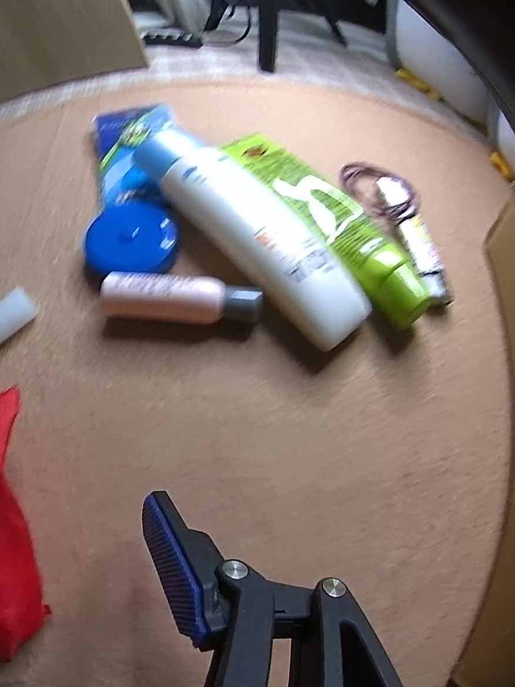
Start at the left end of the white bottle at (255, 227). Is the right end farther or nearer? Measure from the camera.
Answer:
Nearer
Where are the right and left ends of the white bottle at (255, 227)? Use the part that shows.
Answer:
(346, 336) and (145, 137)
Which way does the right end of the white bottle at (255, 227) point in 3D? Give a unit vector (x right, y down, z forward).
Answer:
[0.60, 0.79, -0.16]
